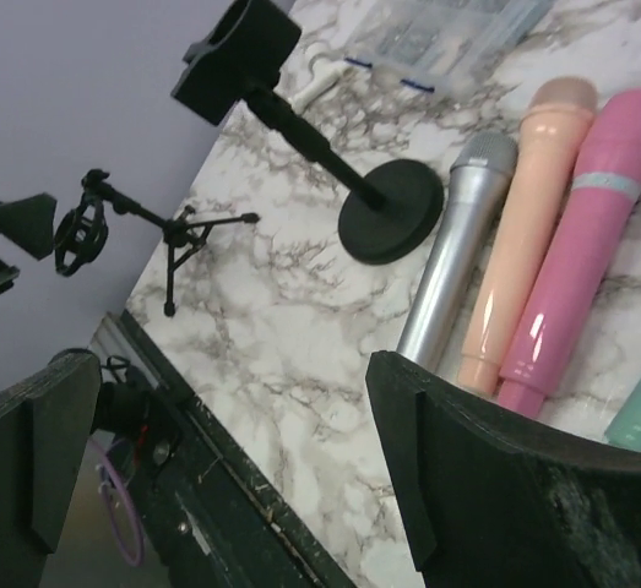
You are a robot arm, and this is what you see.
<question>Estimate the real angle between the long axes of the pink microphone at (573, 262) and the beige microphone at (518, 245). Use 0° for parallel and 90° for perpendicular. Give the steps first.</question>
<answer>Ends: lower (520, 414); upper (634, 88)
Axis, upper to lower (right, down, forward): [-0.35, 0.93, -0.10]
Other ends: upper (569, 78); lower (473, 392)
Other axis, lower to upper: [0.32, -0.93, 0.15]
Result: 3 deg.</answer>
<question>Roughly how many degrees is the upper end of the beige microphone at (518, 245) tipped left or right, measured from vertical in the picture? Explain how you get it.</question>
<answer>Ends: upper (569, 78); lower (473, 392)
Result: Right by 17 deg.</answer>
